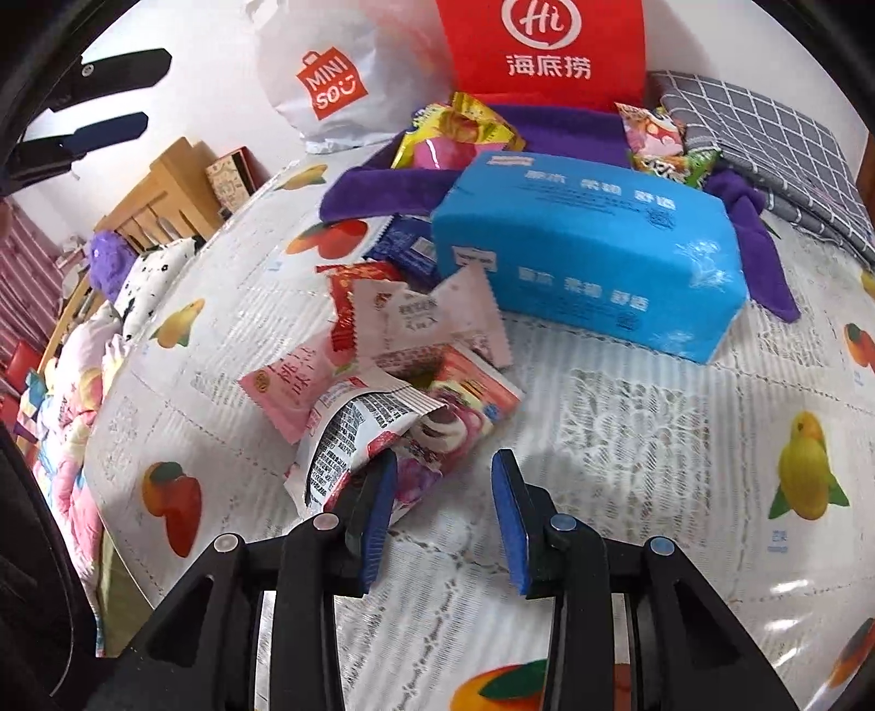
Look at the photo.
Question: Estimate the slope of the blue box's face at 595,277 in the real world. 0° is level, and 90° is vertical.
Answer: 84°

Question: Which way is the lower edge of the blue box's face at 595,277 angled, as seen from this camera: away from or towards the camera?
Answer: Away

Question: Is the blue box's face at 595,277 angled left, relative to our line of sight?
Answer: Yes

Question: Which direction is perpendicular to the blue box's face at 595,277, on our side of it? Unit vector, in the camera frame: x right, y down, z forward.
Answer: x=-0.44, y=0.74, z=-0.51

